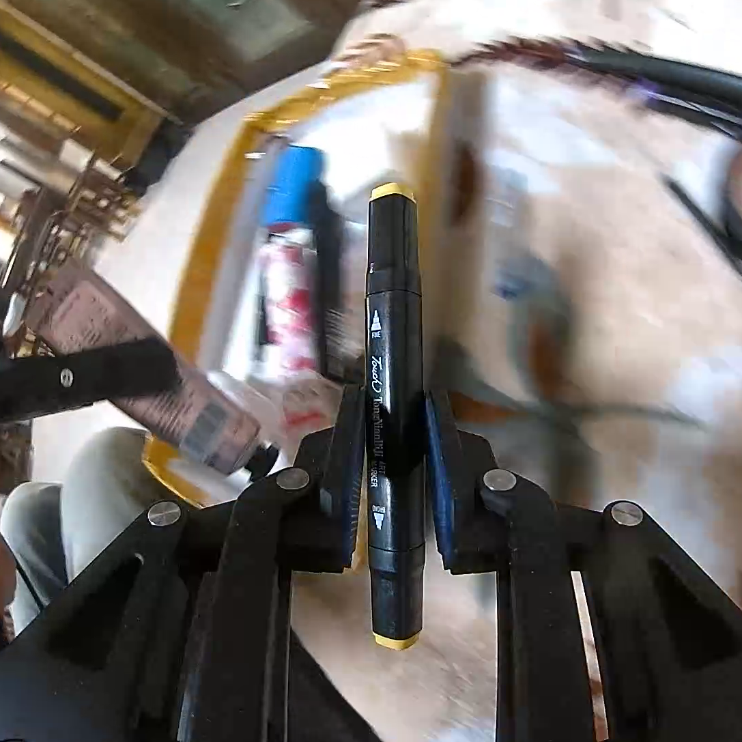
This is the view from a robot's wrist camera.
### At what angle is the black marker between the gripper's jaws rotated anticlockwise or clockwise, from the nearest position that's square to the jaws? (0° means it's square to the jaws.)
anticlockwise by 1°

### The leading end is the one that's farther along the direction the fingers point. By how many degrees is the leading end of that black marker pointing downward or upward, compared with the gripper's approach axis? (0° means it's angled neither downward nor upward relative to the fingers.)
up by 59°

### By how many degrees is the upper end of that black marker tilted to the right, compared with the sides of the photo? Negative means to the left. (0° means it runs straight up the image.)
0

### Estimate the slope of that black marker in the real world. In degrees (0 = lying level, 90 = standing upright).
6°

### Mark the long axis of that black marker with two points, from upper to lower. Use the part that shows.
(393, 183) and (397, 649)

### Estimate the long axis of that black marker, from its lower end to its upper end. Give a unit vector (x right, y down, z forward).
(0.00, -0.99, 0.11)

